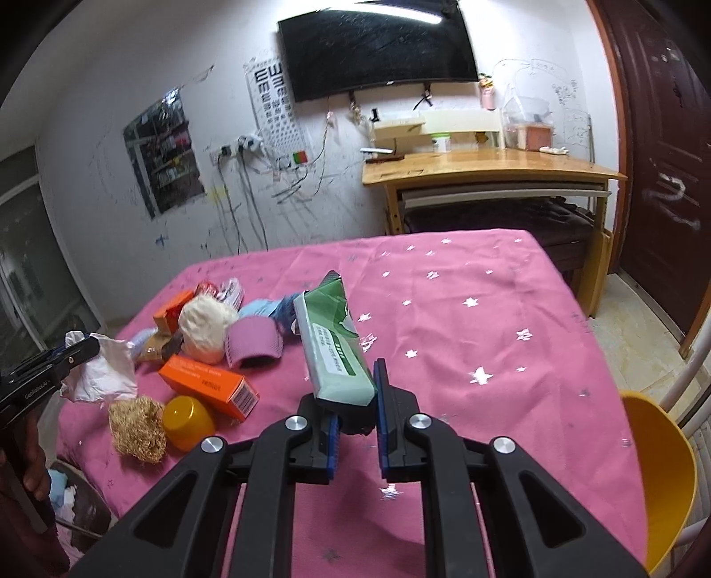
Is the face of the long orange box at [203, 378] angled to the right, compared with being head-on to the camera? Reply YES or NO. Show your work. Normal (right, down, forward): (-0.18, -0.83, -0.53)
Result: NO
